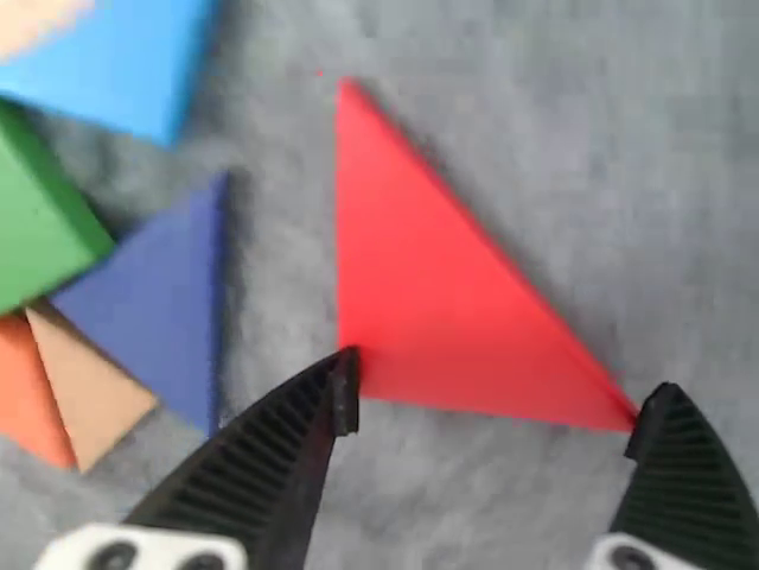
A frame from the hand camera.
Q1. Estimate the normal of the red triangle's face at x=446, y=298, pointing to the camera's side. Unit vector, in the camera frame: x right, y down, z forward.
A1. x=-0.15, y=0.48, z=-0.87

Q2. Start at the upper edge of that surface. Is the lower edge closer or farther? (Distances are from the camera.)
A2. Farther.

